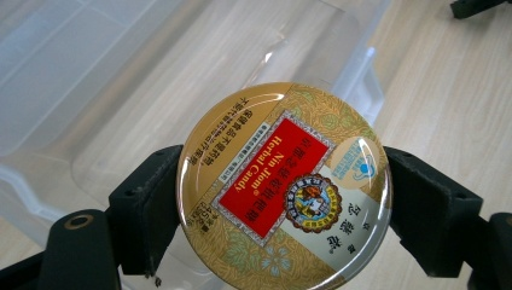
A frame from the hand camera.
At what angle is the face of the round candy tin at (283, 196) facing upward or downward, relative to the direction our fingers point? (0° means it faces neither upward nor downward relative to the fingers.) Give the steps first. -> Normal (right, down, forward): x=-0.01, y=-0.20, z=-0.98
Fingers: x=0.00, y=-0.30, z=0.95
Result: up by 29 degrees
